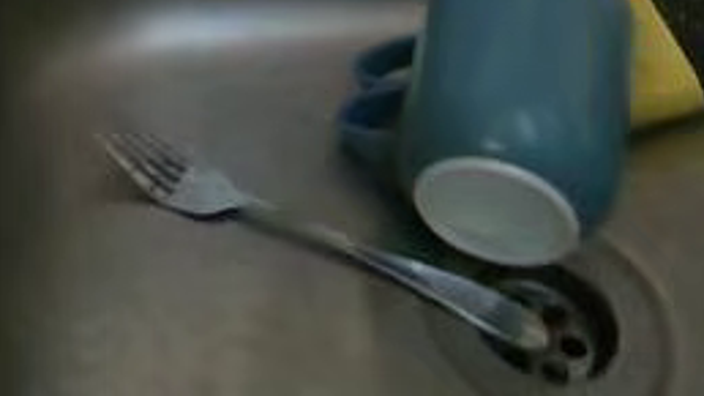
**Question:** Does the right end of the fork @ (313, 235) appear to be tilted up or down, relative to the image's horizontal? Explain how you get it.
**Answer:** Ends: right (552, 332); left (95, 146)
Result: Down.

